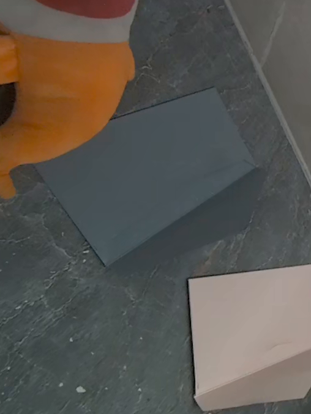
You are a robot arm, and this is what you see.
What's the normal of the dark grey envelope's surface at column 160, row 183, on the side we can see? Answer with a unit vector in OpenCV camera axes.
x=0.62, y=-0.23, z=-0.75
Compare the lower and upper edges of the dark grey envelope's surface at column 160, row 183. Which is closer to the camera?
the lower edge
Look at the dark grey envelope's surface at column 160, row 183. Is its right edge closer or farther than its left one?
farther
